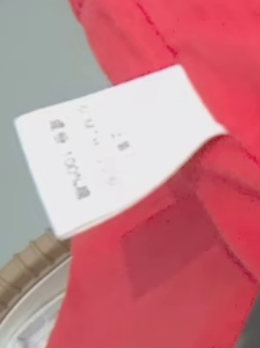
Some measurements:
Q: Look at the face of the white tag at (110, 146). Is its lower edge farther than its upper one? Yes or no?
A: No
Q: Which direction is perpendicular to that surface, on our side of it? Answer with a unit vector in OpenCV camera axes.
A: x=-0.18, y=-0.57, z=-0.80
